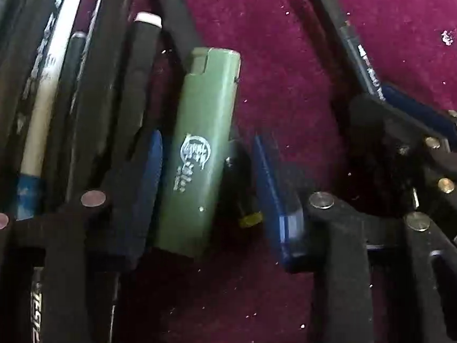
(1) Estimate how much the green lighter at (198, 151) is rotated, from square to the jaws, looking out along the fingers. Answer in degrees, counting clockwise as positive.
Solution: 13
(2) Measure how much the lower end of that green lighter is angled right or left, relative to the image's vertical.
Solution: Left by 11 deg.
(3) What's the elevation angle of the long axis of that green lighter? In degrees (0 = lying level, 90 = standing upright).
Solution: 11 deg.
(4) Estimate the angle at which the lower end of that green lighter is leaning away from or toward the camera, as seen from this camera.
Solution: Toward by 2 deg.
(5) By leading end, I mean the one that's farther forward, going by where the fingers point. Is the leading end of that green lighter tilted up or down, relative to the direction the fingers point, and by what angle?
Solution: Up by 55 deg.
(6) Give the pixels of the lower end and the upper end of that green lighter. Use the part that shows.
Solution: (178, 254) and (217, 47)
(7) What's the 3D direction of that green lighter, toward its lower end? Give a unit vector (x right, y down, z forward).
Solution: [-0.17, 0.99, 0.01]
